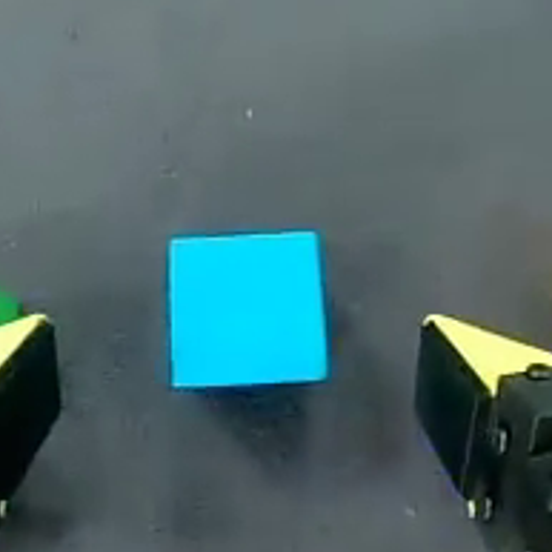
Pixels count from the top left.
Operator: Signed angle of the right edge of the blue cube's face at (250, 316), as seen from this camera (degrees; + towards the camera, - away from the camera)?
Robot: 2
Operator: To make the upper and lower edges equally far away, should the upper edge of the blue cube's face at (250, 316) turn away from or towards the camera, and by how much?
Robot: Turn it 5° towards the camera.
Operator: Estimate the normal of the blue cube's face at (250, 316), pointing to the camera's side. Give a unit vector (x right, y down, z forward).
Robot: (0.00, -0.16, -0.99)
